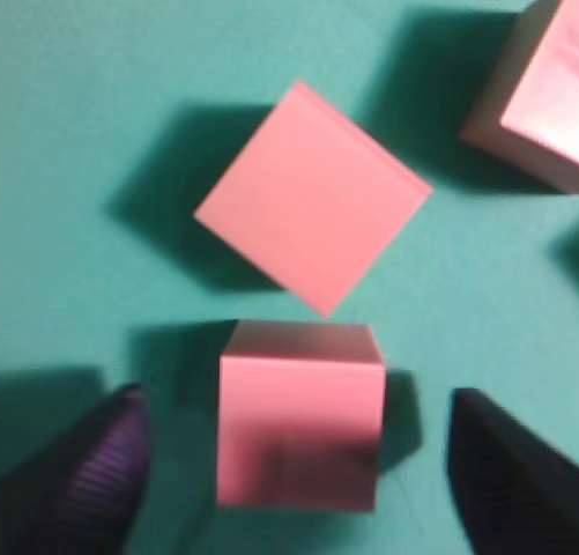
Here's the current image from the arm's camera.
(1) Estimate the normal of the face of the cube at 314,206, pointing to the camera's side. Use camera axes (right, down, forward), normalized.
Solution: [-0.07, 0.18, -0.98]
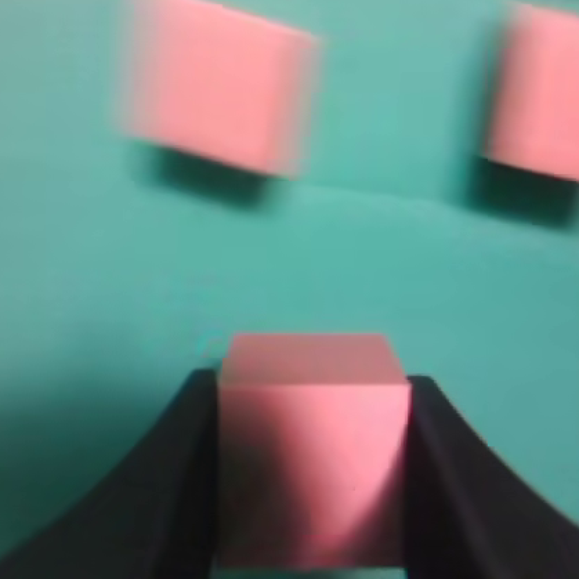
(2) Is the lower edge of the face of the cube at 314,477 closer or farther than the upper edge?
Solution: farther
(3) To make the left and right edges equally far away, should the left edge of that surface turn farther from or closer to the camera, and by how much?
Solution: turn it farther from the camera by 6°
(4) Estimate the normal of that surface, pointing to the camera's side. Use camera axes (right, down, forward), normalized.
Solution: [0.05, 0.23, -0.97]
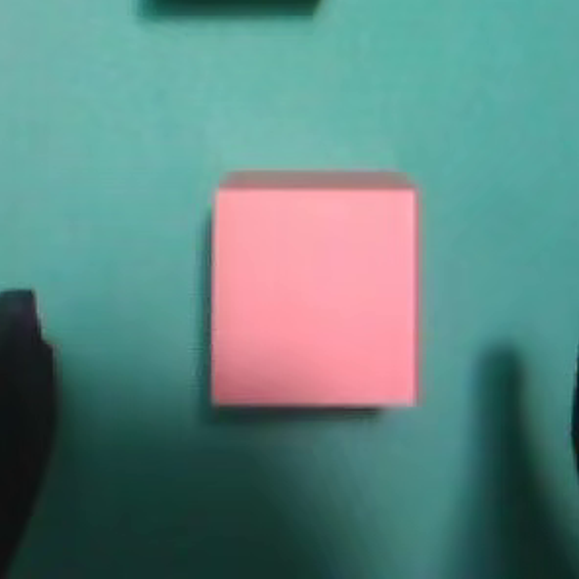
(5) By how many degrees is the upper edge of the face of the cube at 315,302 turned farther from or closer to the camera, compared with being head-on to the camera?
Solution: closer by 12°
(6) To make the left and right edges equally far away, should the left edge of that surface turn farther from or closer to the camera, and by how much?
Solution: 0°
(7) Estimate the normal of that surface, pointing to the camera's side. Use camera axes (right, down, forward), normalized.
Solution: [-0.03, 0.19, -0.98]
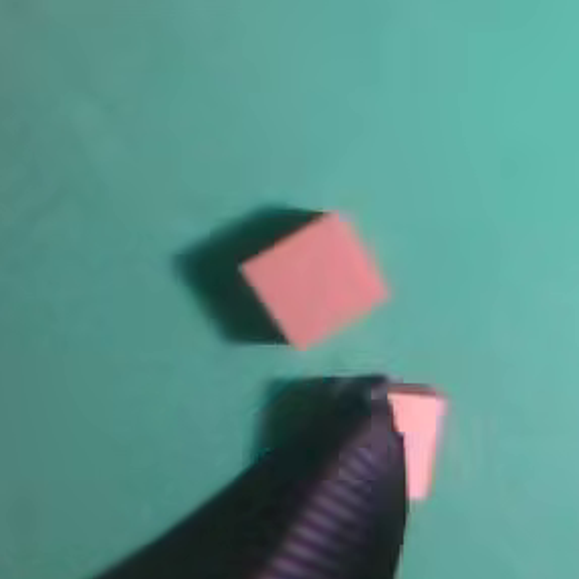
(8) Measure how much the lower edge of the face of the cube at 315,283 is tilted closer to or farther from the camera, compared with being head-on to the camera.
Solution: farther by 4°
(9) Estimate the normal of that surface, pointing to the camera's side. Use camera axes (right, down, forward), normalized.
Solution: [-0.09, 0.07, -0.99]
